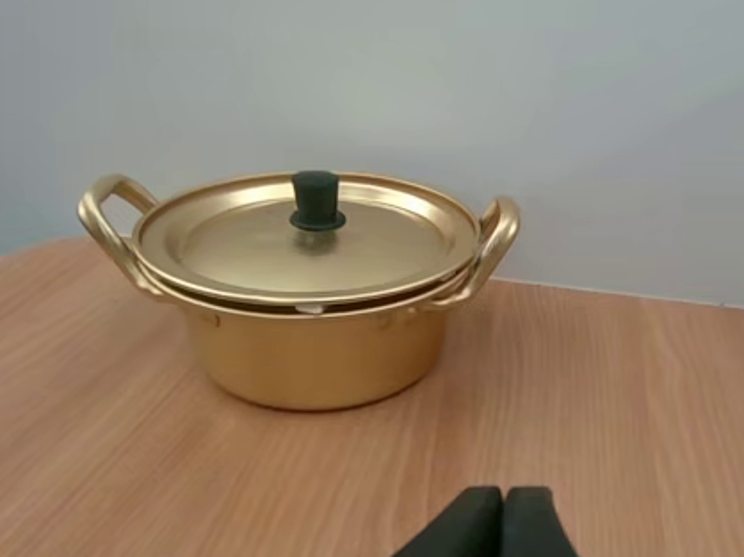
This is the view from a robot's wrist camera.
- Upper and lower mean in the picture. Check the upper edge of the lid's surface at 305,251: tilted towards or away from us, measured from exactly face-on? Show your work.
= Normal (right, down, forward): (-0.05, -0.89, -0.45)
Result: away
